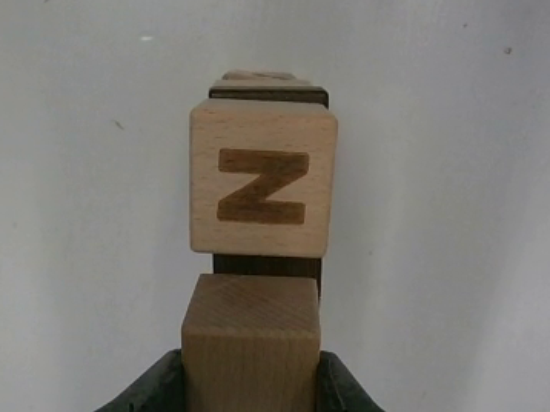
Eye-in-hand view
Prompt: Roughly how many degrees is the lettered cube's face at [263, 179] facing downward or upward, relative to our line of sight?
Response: down by 12 degrees

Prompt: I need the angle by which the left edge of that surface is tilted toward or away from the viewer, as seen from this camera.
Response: 0 degrees

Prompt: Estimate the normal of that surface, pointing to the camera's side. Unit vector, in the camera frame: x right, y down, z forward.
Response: (0.02, 0.25, -0.97)

